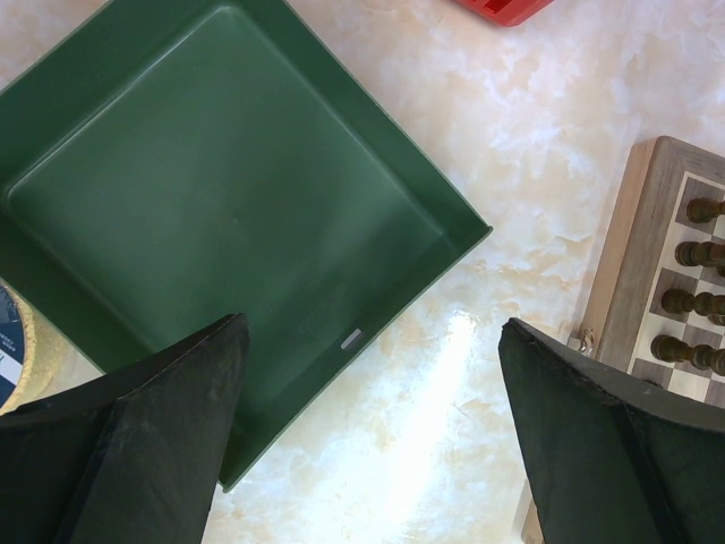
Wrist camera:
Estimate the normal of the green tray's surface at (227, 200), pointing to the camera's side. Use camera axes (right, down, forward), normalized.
x=0.15, y=0.04, z=-0.99
